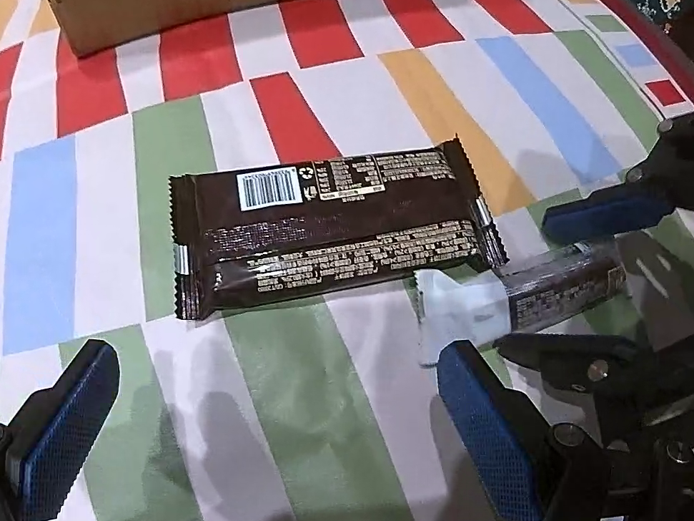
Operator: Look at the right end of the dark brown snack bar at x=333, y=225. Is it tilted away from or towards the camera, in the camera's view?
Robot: away
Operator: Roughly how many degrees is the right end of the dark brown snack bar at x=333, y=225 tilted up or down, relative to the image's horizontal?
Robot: 9° up
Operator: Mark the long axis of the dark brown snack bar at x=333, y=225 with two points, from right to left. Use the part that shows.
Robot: x=498, y=197 and x=167, y=252
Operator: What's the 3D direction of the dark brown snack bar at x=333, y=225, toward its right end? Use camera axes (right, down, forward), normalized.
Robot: (0.97, -0.17, 0.16)
